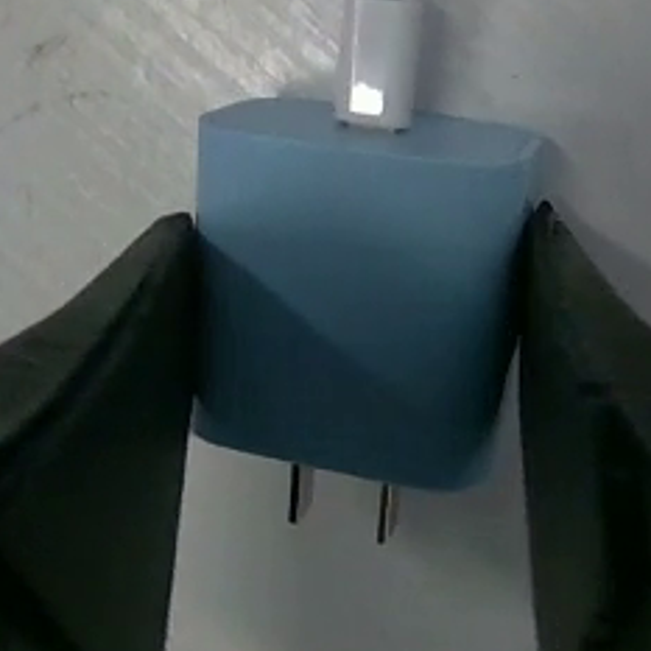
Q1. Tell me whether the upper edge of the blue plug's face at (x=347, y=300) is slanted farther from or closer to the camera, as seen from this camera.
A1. Closer.

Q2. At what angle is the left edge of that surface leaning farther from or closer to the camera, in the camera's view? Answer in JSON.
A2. {"direction": "farther", "degrees": 14}

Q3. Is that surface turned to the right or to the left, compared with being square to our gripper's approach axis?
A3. Left.

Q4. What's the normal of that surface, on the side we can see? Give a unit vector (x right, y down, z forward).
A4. x=-0.25, y=0.34, z=-0.91

